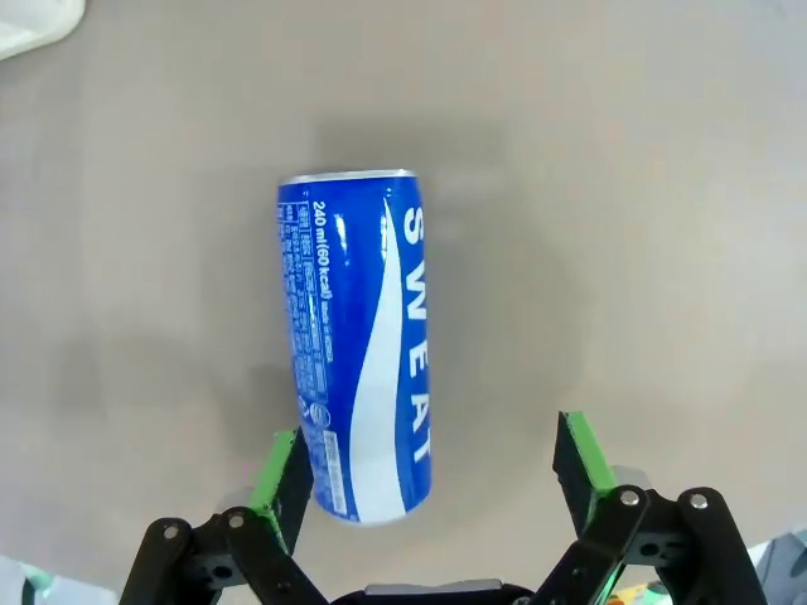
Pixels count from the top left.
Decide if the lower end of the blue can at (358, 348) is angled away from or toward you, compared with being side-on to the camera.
Away from me.

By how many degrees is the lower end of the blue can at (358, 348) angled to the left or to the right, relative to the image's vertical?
To the right by 5°.

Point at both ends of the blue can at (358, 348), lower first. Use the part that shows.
(376, 523) and (346, 172)

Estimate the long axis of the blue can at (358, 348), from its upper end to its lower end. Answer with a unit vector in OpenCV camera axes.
x=0.05, y=0.97, z=0.23

